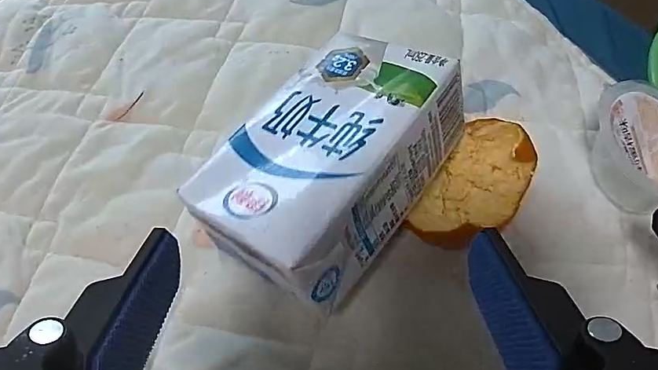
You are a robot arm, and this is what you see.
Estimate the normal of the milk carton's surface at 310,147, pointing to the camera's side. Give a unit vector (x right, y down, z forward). (-0.26, -0.61, -0.75)
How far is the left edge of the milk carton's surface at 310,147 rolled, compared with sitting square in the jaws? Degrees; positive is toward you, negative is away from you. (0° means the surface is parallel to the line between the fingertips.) -17
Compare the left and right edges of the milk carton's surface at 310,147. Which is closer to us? right
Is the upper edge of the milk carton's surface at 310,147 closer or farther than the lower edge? farther
